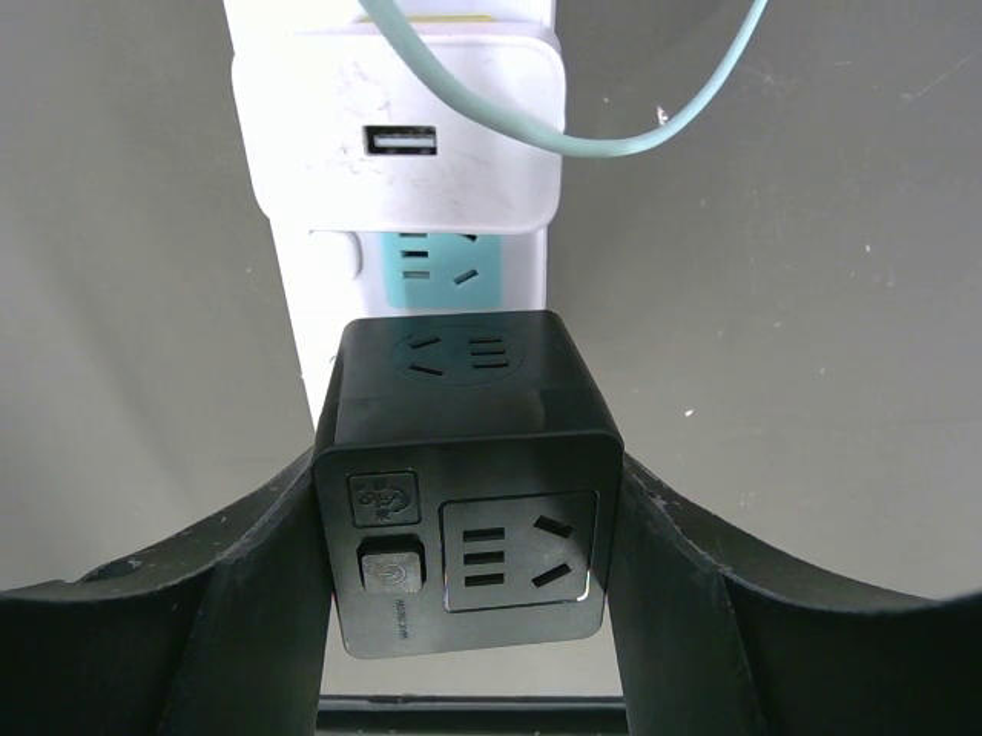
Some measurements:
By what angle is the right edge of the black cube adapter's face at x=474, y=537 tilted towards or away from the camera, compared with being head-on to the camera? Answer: 6 degrees away from the camera
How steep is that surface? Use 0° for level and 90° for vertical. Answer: 12 degrees
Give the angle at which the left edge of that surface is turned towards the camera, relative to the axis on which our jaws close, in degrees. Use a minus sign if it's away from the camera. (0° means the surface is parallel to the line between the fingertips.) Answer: 5
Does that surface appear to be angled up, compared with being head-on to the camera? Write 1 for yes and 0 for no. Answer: 0
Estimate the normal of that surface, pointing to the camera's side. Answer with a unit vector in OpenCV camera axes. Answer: x=0.10, y=0.45, z=-0.89
